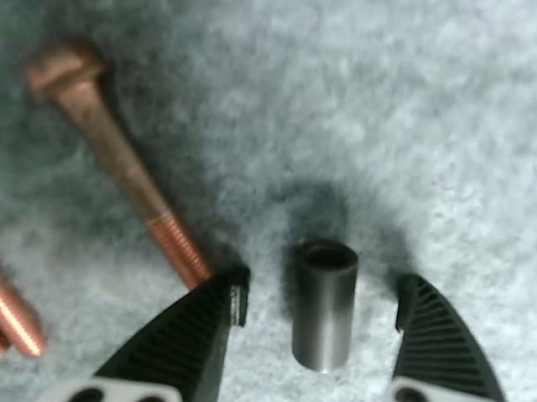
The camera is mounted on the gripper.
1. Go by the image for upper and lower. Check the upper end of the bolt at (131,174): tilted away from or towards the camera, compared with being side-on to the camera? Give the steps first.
Ends: upper (49,46); lower (201,282)
Axis, lower to upper (right, down, forward): (-0.41, -0.83, -0.37)
Result: Towards
